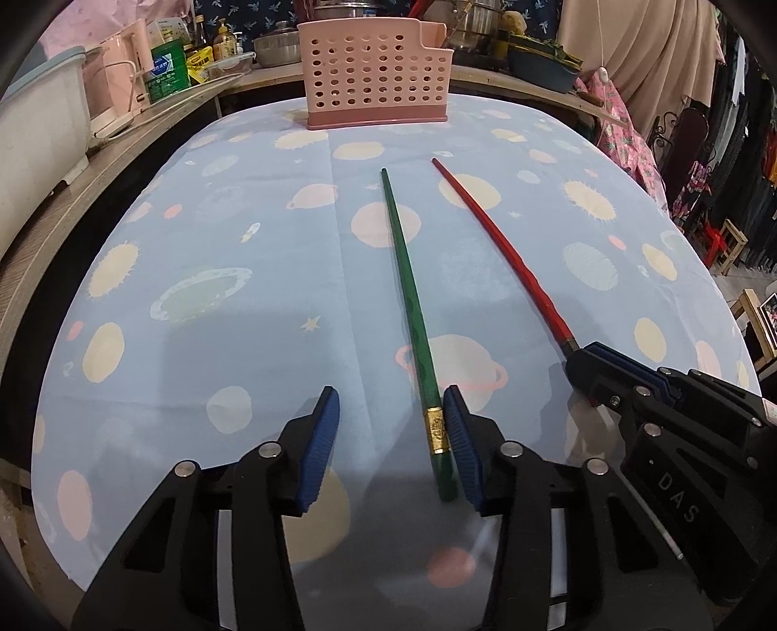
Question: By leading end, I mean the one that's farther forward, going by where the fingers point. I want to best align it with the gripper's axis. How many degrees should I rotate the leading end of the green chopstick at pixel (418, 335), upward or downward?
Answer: Turn it 40° downward

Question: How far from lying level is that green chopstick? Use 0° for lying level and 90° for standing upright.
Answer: 0°

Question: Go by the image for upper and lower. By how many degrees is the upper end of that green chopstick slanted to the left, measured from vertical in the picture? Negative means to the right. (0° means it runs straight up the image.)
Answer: 11

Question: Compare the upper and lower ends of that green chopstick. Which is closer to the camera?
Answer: The lower end

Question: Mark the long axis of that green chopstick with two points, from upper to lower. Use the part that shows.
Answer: (383, 168) and (447, 502)

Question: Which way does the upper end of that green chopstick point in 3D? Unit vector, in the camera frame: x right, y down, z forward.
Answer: [-0.11, -0.82, 0.56]

